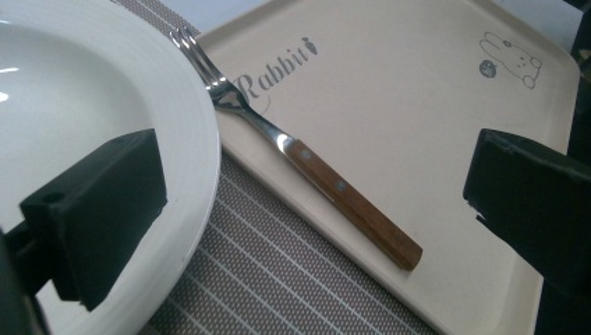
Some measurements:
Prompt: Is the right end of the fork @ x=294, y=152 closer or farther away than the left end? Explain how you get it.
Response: Ends: right x=418, y=263; left x=166, y=37
Axis, left to right (right, down, forward): [0.72, 0.66, -0.23]
Result: closer

